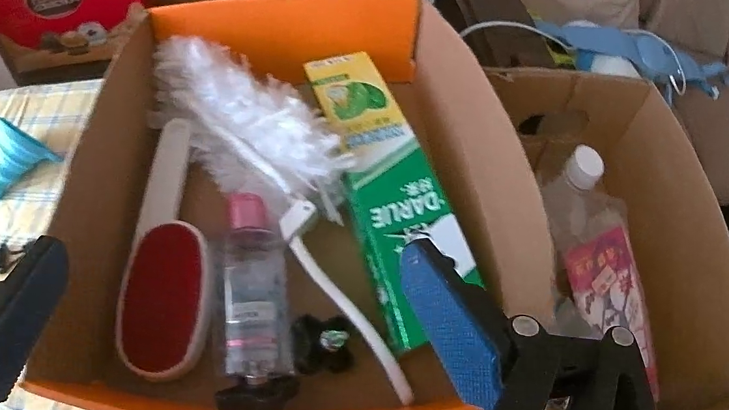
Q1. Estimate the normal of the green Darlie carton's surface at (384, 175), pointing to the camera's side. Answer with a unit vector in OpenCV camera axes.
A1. x=0.07, y=-0.49, z=-0.87

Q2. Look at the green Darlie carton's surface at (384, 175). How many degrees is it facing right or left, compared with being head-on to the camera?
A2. Right by 7 degrees

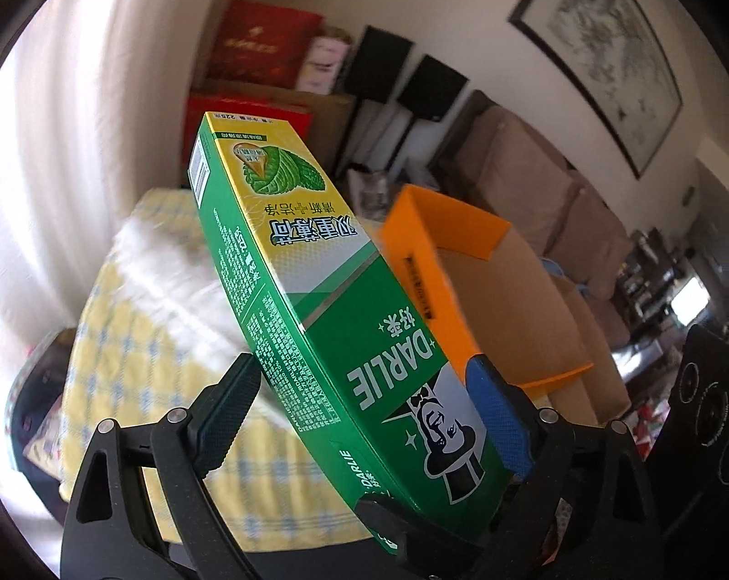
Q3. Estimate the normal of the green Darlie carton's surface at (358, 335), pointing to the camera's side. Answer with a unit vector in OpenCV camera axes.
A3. x=0.47, y=-0.48, z=-0.74

